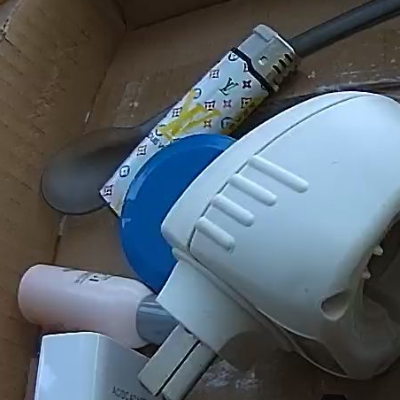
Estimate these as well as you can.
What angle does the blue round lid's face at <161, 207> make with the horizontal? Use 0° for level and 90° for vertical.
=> 12°
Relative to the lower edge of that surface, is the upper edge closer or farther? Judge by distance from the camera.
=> farther
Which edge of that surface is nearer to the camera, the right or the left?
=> right
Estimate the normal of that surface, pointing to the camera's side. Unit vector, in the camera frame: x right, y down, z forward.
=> (-0.43, -0.35, -0.83)
